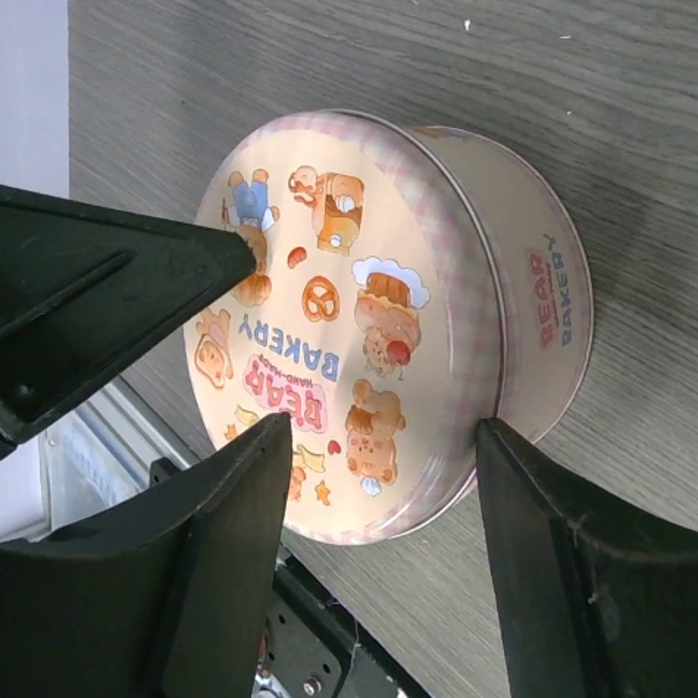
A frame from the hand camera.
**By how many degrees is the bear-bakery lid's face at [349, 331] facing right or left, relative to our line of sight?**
left by 45°

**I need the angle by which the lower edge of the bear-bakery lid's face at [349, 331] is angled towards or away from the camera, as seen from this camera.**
away by 9°

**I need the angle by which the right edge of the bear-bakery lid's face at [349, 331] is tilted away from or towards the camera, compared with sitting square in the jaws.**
towards by 40°

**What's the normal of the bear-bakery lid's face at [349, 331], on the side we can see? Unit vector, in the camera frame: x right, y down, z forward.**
[-0.70, 0.13, -0.70]

